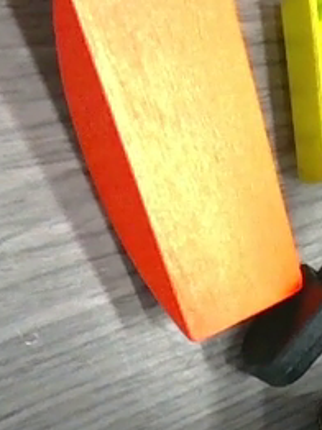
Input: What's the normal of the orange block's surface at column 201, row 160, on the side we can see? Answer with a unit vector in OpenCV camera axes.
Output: [0.44, 0.09, -0.89]
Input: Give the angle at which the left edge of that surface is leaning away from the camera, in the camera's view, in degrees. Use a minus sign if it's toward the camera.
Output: -29
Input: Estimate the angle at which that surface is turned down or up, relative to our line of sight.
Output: down by 2 degrees
